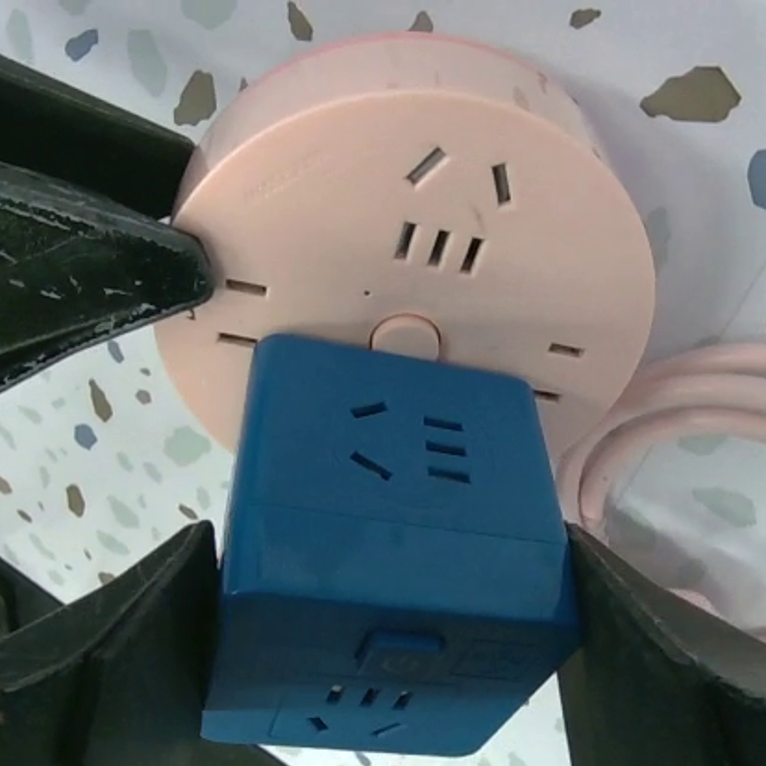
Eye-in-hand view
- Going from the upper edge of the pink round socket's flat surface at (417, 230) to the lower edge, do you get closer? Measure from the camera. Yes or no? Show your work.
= Normal (right, down, forward): (0.04, 0.66, -0.75)
Result: No.
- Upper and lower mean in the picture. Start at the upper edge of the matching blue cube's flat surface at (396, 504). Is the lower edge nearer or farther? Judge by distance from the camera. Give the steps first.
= Normal (right, down, forward): (0.23, -0.71, -0.66)
Result: Nearer.
